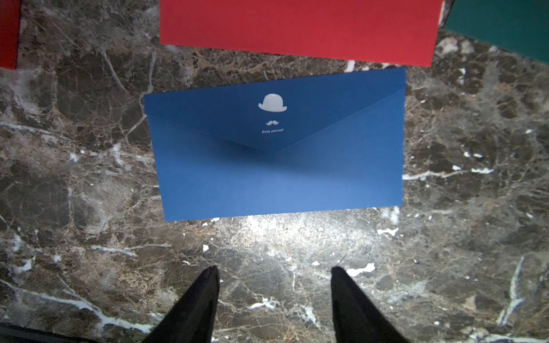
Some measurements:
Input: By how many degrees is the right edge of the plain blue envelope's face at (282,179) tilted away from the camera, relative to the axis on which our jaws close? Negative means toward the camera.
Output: -2
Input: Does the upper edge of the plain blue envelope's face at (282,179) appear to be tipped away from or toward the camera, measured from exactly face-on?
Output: Toward the camera.
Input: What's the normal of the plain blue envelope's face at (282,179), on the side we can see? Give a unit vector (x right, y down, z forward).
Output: x=-0.02, y=0.21, z=-0.98
